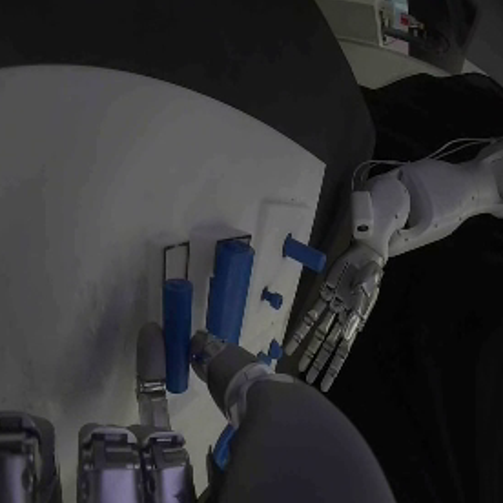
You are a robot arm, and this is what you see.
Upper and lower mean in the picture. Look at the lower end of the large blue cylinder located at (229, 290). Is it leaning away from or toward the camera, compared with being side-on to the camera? Away
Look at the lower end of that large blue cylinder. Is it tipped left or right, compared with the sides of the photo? Left
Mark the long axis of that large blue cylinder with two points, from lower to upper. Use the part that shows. (220, 340) and (238, 240)
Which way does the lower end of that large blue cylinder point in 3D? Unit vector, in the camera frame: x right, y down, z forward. x=-0.24, y=0.94, z=0.24
